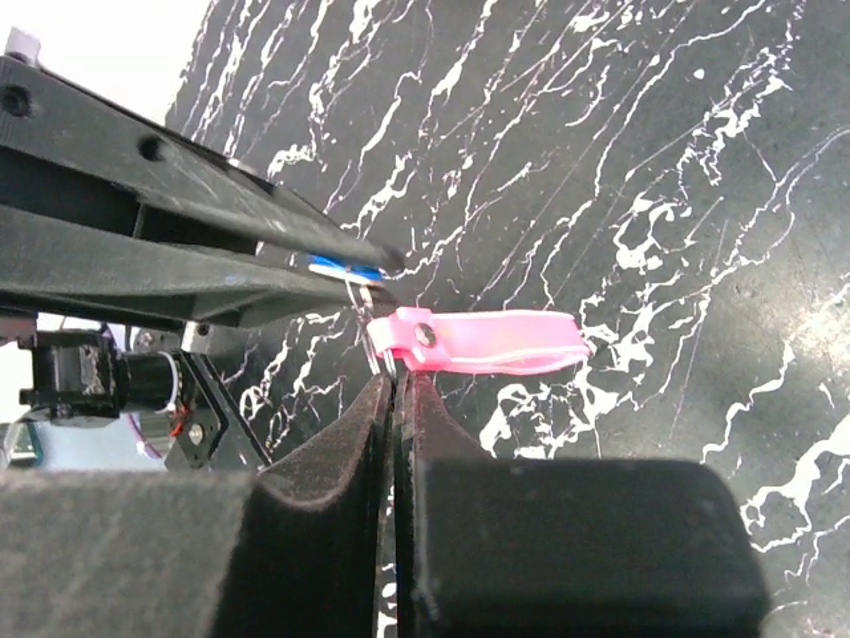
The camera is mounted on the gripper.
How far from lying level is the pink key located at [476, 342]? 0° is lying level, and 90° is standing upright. 72 degrees
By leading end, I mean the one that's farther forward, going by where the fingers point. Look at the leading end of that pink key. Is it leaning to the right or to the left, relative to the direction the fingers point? right
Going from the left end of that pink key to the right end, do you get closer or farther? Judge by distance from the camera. farther
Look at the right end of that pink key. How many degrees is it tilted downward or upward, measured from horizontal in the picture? 2 degrees down
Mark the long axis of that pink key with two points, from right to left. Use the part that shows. [589, 346] and [366, 338]
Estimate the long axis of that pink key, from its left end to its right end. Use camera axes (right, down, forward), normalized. x=0.81, y=0.05, z=0.58
